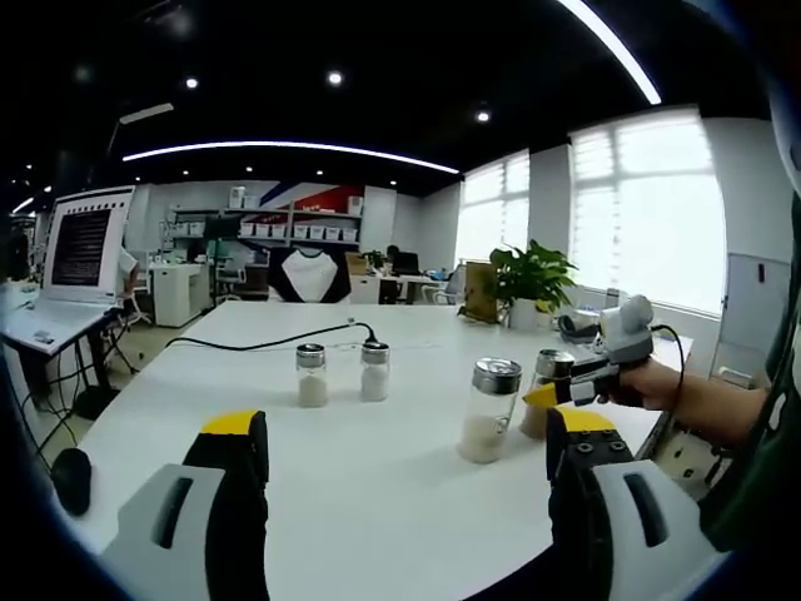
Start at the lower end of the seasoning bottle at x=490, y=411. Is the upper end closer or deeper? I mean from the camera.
Closer.
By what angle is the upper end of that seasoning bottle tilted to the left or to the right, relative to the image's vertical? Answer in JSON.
{"direction": "right", "degrees": 13}
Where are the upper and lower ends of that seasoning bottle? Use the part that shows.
x=500, y=358 and x=476, y=463
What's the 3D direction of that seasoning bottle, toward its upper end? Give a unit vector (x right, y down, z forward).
(0.08, -0.99, -0.10)
